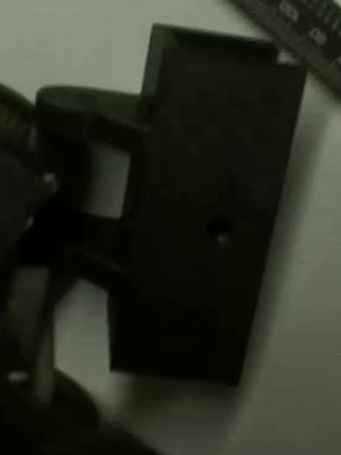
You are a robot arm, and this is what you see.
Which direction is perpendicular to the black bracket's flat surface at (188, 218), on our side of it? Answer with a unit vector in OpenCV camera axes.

x=0.08, y=0.30, z=-0.95

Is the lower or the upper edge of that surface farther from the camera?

The lower edge

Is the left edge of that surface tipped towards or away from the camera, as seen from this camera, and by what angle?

6 degrees towards the camera

